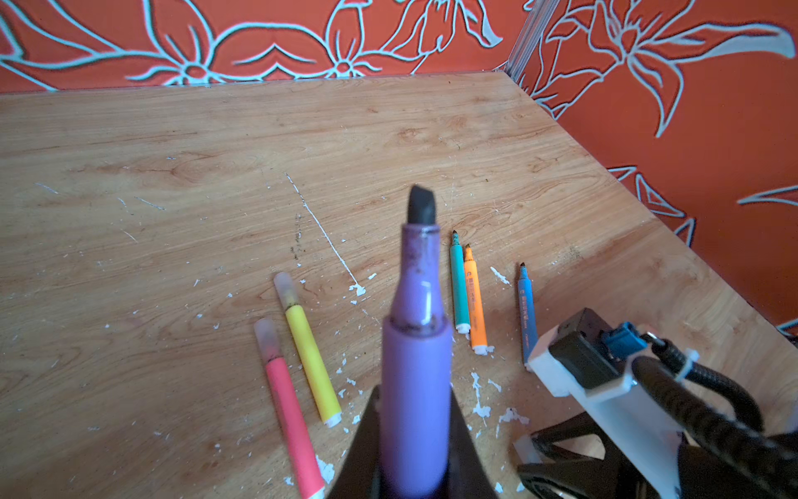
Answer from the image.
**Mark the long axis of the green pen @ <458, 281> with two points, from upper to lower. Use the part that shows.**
<454, 231> and <463, 333>

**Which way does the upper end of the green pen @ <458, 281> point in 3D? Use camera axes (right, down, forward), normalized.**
[0.04, -0.82, 0.57]

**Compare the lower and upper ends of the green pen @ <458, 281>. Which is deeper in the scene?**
upper

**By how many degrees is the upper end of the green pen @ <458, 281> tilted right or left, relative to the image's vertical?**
left by 5 deg

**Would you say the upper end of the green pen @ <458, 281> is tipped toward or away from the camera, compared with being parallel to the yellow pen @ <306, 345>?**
away

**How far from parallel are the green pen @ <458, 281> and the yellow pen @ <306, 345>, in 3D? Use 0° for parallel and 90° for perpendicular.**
33 deg

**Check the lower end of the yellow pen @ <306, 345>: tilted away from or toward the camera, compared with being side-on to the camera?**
toward

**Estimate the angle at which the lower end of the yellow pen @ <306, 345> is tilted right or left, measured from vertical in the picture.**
right by 20 deg

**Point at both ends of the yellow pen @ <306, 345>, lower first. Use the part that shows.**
<335, 425> and <280, 272>

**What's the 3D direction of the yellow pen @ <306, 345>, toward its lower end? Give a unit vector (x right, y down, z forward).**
[0.48, 0.79, -0.37]

